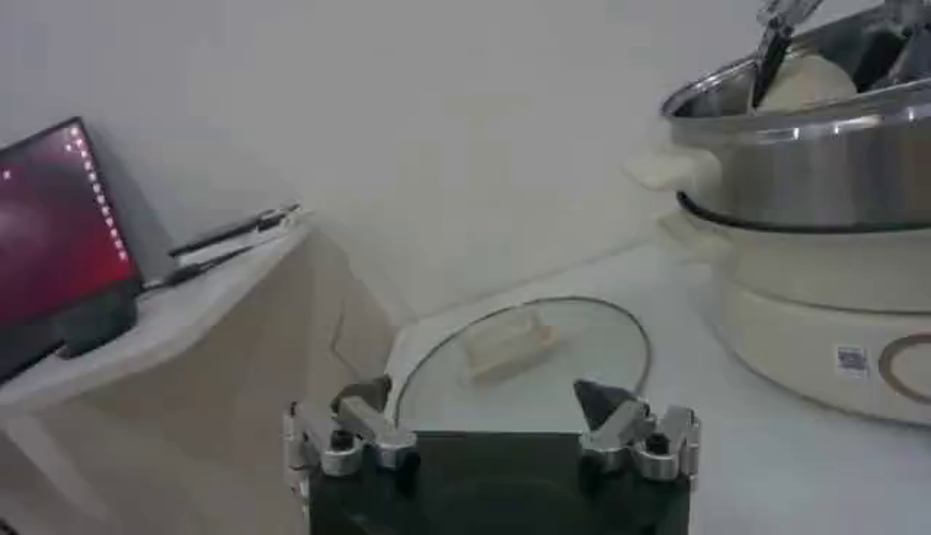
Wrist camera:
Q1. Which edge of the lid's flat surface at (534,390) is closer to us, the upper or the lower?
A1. Lower.

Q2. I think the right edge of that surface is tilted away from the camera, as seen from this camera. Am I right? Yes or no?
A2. No.

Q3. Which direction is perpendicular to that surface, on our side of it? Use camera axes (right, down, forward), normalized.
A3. [-0.38, -0.85, -0.36]

